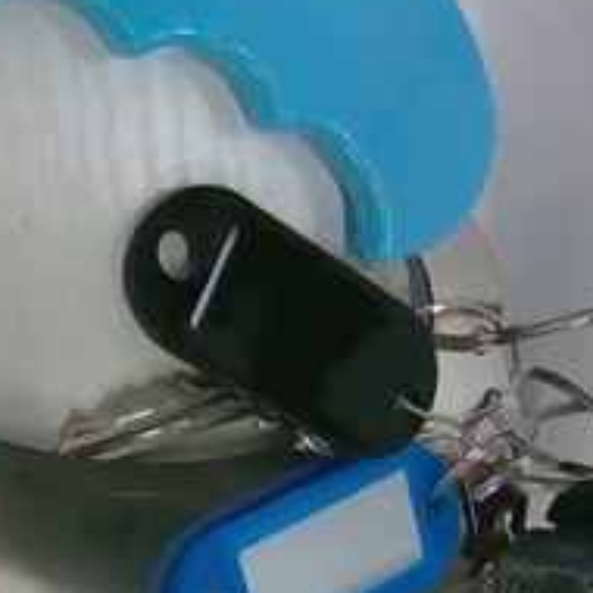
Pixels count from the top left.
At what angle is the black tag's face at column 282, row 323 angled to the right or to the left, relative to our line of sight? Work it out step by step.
Normal (right, down, forward): x=0.52, y=-0.07, z=-0.85
Result: Right by 31°
